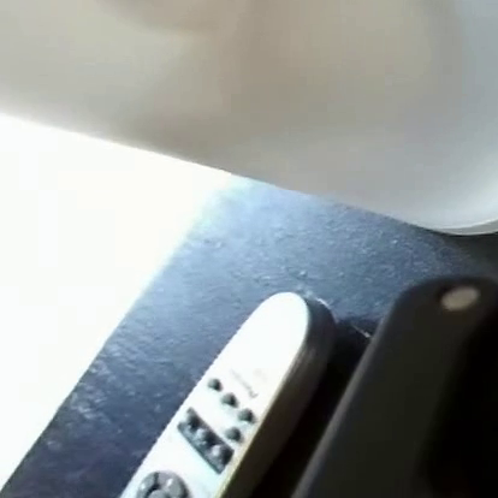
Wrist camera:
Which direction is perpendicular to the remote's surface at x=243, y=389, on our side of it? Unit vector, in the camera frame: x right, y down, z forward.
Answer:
(-0.71, -0.28, -0.65)
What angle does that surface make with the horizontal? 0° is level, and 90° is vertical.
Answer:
1°.
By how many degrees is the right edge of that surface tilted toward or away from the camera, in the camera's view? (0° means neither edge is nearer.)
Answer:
46° toward.
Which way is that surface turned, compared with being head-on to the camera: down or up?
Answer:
Up.
